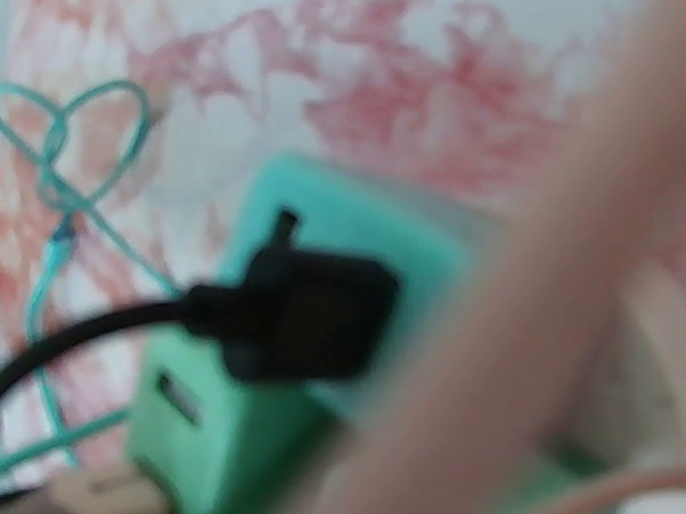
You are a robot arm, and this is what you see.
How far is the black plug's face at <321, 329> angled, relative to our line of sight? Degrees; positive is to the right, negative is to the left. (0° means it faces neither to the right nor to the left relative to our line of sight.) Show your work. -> Normal (right, down, forward): (0.43, 0.34, -0.84)
Result: 27
